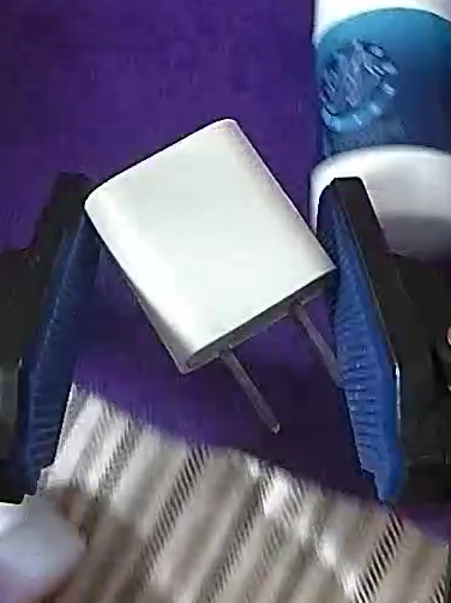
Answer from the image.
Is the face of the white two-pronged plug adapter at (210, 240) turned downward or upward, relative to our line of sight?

Upward

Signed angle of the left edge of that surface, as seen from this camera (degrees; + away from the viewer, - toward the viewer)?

6

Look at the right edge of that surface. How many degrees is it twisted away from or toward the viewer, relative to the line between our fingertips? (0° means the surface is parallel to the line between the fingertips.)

7° toward the viewer

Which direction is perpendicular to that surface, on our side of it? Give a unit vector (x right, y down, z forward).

x=-0.09, y=-0.12, z=-0.99

